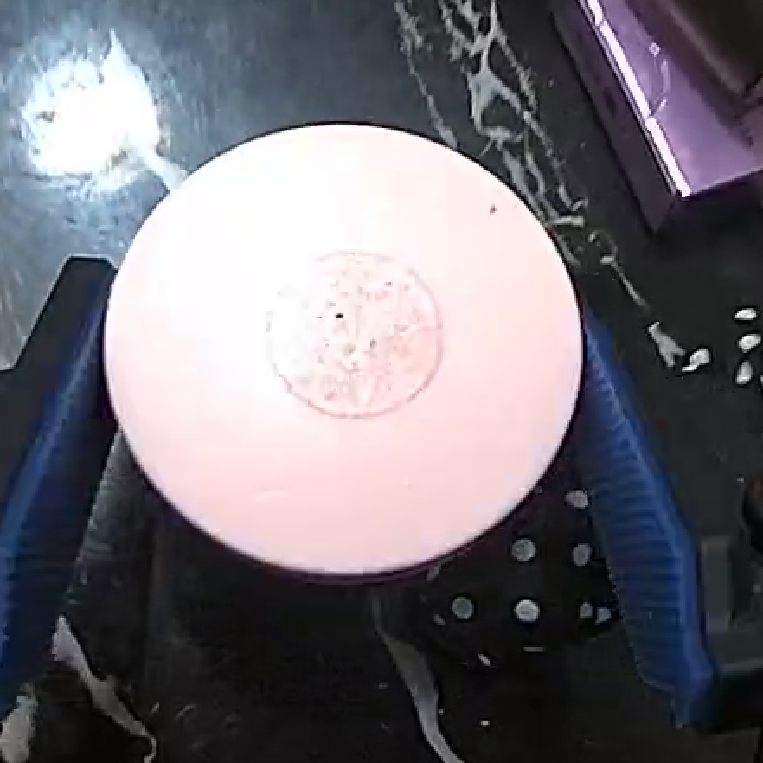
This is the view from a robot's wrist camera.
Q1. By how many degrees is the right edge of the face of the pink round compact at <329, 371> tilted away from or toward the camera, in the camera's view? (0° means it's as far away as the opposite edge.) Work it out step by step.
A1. Normal (right, down, forward): [0.09, -0.23, -0.97]
Result: away from the camera by 2°

